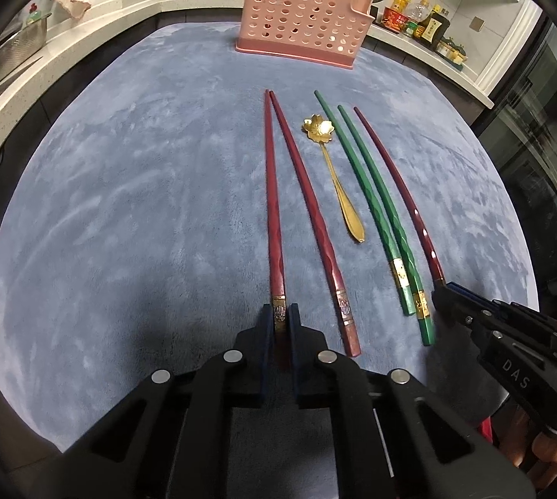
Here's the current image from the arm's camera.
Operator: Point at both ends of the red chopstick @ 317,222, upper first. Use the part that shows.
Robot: 270,91 and 354,356
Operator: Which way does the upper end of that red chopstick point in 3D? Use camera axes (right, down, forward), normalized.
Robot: x=-0.21, y=-0.91, z=0.35
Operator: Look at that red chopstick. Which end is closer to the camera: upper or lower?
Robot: The lower end
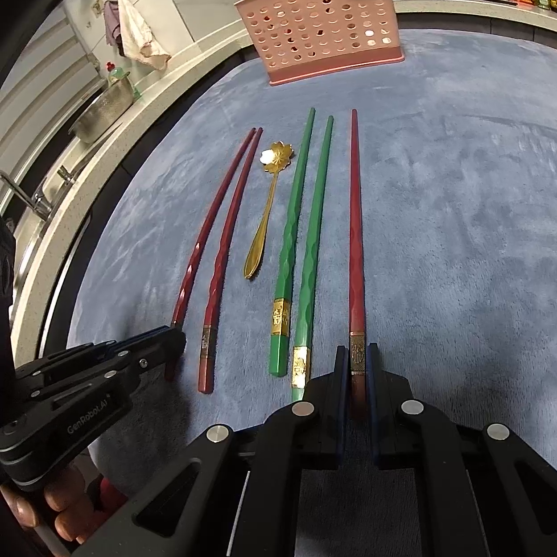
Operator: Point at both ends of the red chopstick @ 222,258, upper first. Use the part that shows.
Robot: 261,128 and 205,393
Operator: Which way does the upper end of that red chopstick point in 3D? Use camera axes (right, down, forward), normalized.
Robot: x=0.07, y=-0.89, z=0.46
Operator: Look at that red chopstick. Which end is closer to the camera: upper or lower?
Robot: The lower end
